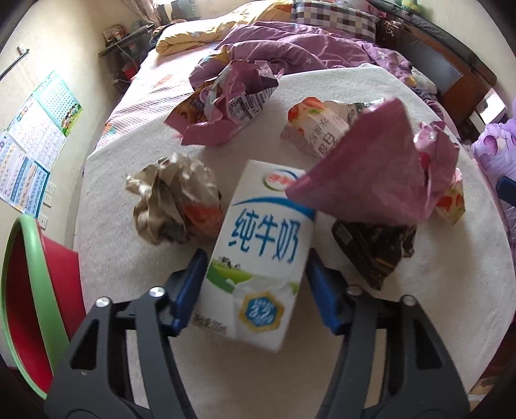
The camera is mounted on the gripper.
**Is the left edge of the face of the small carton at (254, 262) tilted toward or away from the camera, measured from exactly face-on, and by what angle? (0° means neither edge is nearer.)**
6 degrees away from the camera

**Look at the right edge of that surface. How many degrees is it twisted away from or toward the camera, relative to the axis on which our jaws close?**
7 degrees toward the camera

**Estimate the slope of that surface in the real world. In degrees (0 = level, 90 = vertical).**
4 degrees

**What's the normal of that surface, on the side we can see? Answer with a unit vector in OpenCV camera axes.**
(-0.10, -0.33, -0.94)

